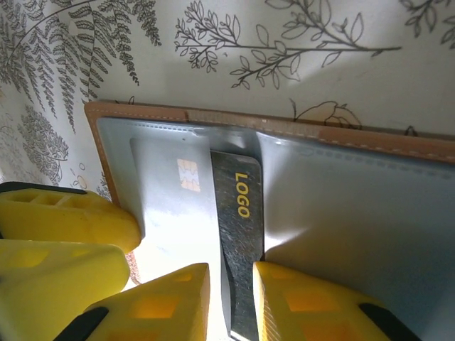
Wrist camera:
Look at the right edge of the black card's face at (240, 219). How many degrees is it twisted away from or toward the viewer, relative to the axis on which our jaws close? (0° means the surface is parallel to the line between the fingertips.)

Toward by 33°.

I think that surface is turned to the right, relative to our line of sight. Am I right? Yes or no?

No.

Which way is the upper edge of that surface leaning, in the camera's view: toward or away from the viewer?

Toward.

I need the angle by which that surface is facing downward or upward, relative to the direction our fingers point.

Down by 4°.

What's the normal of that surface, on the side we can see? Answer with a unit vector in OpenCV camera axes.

[-0.55, 0.41, -0.73]

